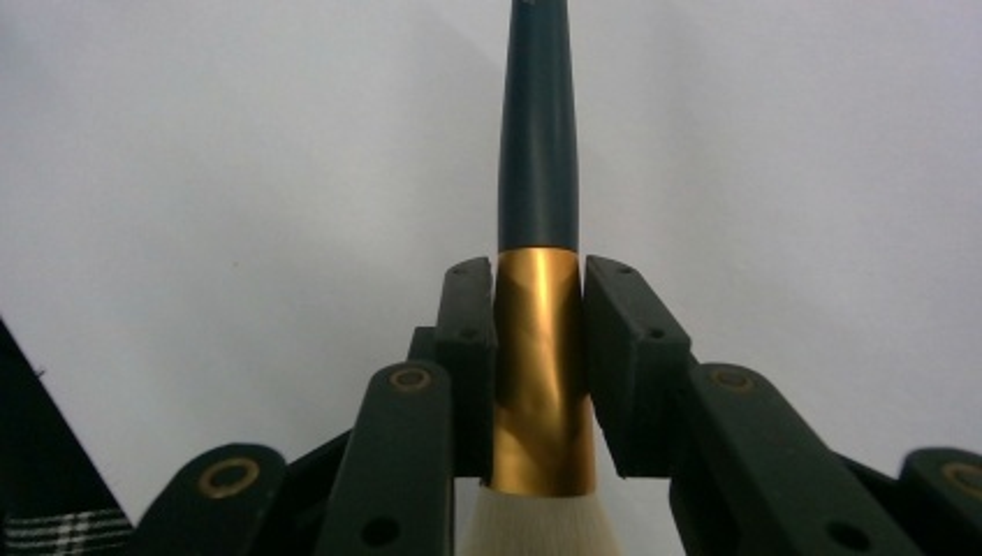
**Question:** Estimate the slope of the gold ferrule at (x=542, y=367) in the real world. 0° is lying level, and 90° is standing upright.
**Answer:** 4°

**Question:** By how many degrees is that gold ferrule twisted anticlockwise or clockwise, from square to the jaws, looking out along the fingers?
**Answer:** anticlockwise by 3°

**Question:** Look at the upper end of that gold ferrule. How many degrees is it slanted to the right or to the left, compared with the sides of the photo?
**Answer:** left by 3°

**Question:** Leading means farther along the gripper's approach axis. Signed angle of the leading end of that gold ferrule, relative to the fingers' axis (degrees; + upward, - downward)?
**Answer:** 59

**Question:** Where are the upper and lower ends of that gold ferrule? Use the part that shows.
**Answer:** (x=535, y=249) and (x=549, y=495)

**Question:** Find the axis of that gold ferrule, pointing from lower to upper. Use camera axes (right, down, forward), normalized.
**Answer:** [-0.04, -0.97, 0.22]

